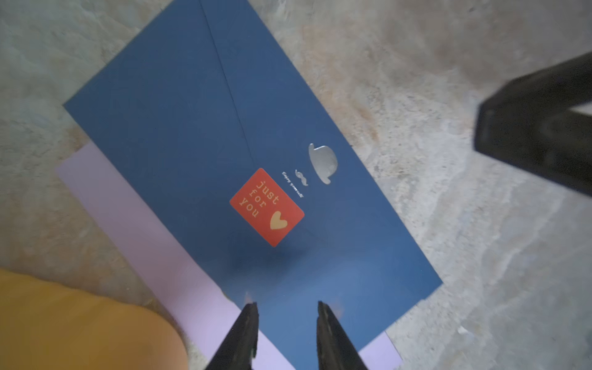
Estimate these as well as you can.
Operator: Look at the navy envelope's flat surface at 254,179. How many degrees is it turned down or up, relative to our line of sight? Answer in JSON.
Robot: {"direction": "down", "degrees": 5}
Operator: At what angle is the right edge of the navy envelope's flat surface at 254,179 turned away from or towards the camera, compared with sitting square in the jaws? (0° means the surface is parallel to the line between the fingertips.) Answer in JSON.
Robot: {"direction": "away", "degrees": 2}
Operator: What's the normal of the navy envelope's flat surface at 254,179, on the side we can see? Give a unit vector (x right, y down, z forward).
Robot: x=0.08, y=0.11, z=-0.99
